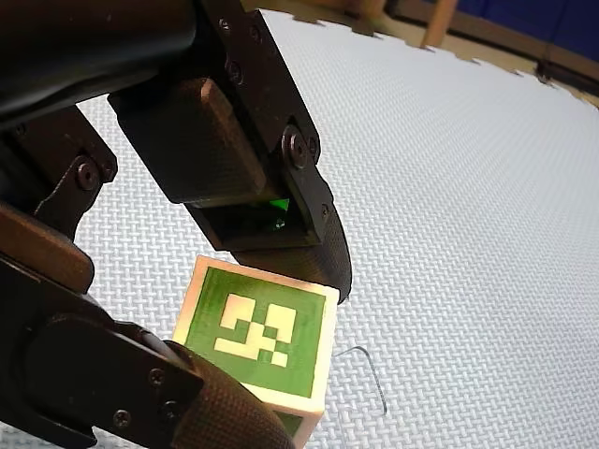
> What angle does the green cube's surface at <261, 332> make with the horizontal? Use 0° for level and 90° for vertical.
27 degrees
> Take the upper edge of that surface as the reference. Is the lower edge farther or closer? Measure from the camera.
Closer
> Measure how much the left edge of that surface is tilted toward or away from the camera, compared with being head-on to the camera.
Toward by 1 degree
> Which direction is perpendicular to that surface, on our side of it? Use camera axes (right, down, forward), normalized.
x=0.07, y=-0.45, z=-0.89
